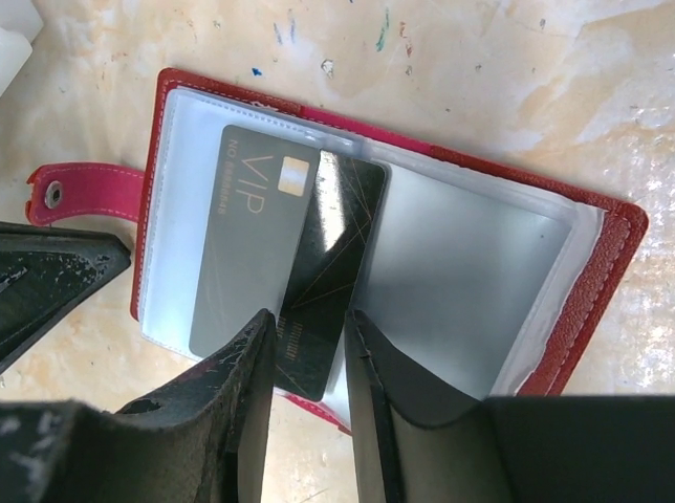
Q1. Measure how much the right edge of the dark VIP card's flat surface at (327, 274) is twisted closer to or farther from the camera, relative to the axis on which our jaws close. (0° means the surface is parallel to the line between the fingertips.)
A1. closer to the camera by 20 degrees

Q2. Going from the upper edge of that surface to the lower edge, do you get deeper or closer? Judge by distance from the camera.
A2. deeper

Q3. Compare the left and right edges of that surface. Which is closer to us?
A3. the right edge

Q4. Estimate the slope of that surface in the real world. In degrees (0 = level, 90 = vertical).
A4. 4 degrees

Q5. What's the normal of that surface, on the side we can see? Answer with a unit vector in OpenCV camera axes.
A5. x=-0.30, y=0.20, z=-0.93

